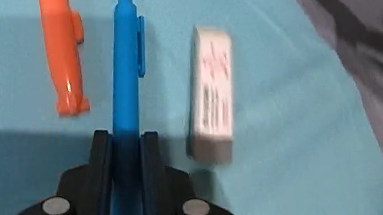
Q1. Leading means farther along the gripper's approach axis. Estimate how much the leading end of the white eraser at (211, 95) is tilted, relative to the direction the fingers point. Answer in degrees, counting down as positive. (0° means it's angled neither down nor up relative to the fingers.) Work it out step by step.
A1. Ends: upper (213, 26); lower (207, 165)
Axis, lower to upper (right, down, forward): [0.06, -0.94, 0.32]
Fingers: [-0.18, -0.40, 0.90]
Result: -48

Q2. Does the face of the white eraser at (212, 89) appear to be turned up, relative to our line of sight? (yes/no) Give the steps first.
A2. Normal (right, down, forward): [0.28, -0.31, -0.91]
Result: yes

